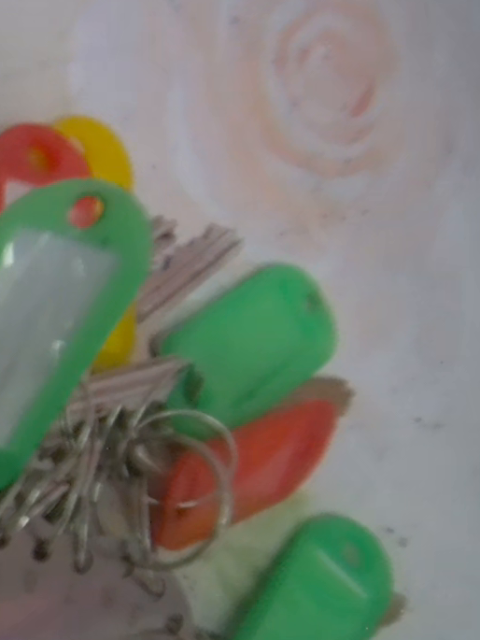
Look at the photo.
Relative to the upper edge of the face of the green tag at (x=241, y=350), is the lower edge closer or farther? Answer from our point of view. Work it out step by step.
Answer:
Normal (right, down, forward): x=0.81, y=-0.22, z=-0.55
Result: Closer.
